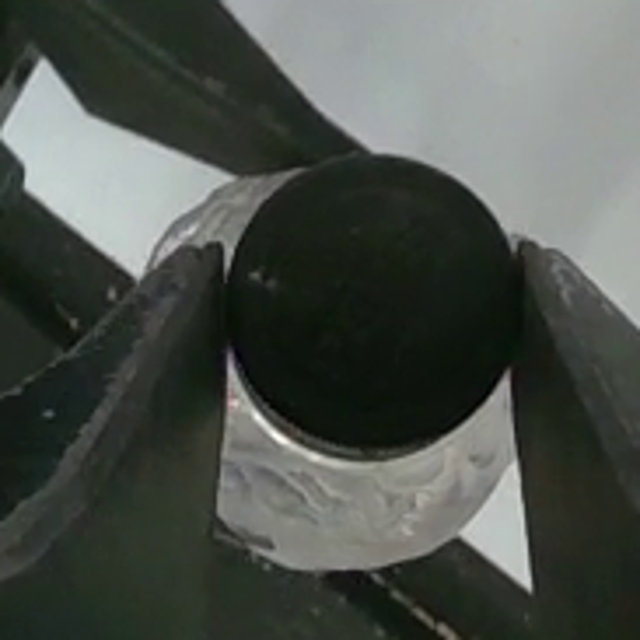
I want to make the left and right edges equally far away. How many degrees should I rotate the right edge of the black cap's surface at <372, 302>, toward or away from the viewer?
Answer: Turn it 2 degrees toward the viewer.
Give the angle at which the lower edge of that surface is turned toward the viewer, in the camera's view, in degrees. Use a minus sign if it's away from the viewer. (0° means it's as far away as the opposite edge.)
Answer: 5
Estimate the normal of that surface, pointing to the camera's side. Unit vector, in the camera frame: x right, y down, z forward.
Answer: x=0.00, y=-0.07, z=-1.00
